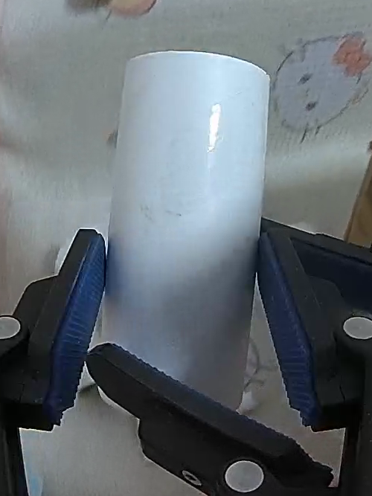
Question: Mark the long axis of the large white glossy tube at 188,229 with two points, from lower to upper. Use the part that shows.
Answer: 171,404 and 204,53

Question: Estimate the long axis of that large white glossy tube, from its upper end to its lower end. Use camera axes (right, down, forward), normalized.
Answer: [-0.09, 0.98, 0.15]

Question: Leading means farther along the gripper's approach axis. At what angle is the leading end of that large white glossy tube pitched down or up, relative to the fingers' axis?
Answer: Up by 68 deg.

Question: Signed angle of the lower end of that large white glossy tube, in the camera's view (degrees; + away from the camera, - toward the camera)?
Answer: 8

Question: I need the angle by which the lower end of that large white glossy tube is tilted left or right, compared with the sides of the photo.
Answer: Left by 5 deg.

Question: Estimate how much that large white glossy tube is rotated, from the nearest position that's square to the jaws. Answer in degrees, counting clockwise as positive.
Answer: 5

